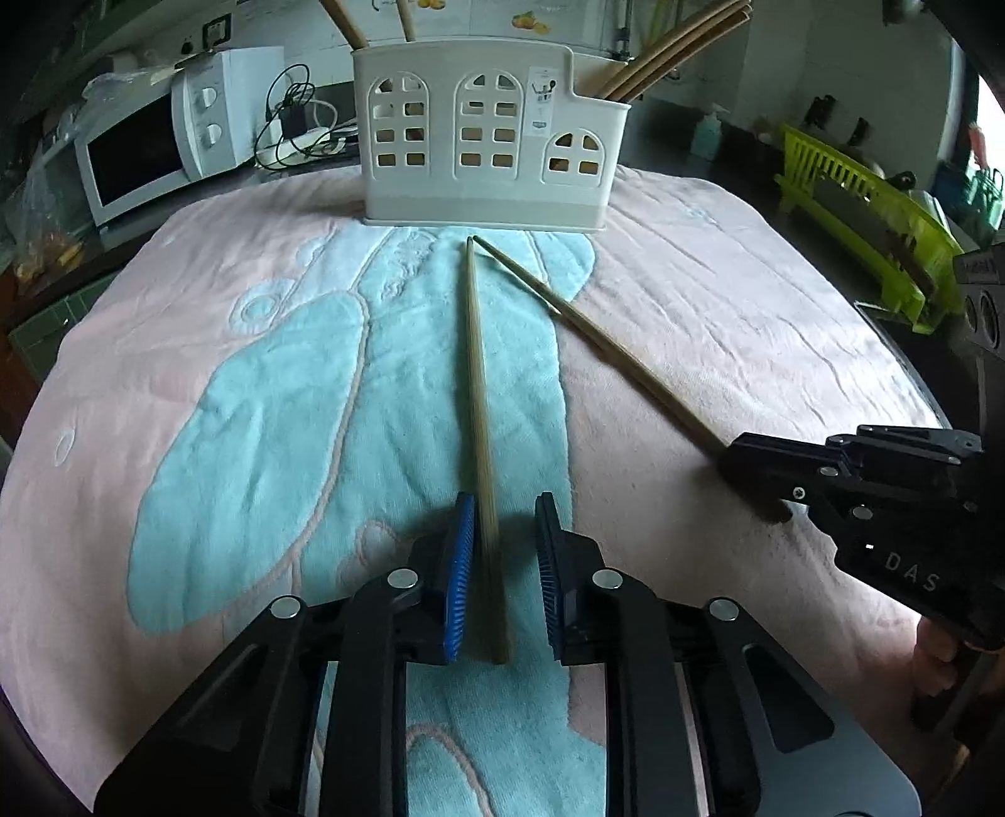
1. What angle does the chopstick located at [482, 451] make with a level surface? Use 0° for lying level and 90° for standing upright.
1°
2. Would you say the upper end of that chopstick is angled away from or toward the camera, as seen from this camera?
away
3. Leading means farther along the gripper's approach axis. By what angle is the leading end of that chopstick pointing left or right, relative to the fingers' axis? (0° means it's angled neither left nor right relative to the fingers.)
7° left
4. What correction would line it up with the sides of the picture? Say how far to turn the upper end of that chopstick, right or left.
turn it 4° right
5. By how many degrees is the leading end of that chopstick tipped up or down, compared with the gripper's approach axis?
37° up
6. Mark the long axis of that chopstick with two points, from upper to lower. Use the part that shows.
[468, 237] and [501, 664]
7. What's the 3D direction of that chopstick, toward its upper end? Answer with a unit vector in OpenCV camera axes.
[-0.09, -0.79, 0.60]
